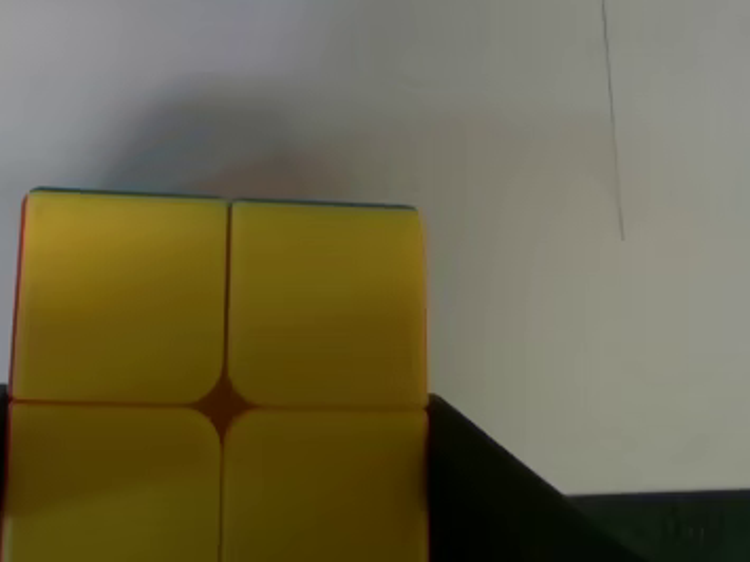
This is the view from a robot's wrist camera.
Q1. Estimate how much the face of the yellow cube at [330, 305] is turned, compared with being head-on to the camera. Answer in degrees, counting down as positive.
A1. -1

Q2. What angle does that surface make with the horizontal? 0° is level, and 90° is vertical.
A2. 3 degrees

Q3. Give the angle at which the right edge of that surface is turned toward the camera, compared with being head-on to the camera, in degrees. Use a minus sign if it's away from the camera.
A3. -15

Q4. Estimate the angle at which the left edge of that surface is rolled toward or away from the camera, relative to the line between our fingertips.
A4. Toward the camera by 5 degrees

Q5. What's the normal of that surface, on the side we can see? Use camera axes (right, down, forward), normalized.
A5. x=0.31, y=-0.05, z=-0.95

